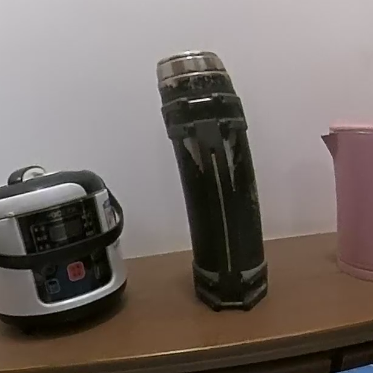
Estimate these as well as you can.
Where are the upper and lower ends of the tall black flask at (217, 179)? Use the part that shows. (184, 52) and (231, 309)
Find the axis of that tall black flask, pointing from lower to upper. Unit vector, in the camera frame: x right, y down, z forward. [-0.15, -0.98, -0.08]
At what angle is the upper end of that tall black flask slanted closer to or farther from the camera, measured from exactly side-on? closer to the camera by 5°
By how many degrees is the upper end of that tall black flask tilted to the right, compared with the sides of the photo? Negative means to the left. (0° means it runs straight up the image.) -10
